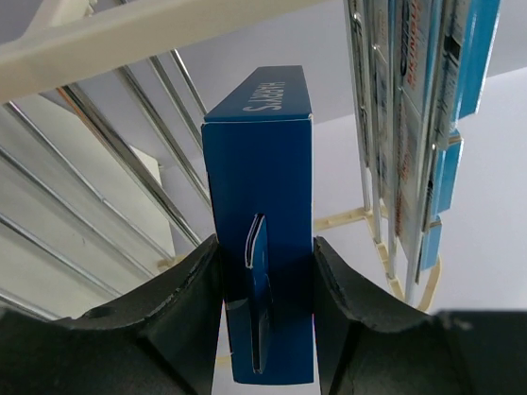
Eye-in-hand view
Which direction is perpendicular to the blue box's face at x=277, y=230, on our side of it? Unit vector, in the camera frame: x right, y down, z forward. (-0.07, 0.38, -0.92)
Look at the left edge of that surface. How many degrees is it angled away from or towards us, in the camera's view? 2° away
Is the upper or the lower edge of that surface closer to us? upper
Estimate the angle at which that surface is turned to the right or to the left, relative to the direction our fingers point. 0°
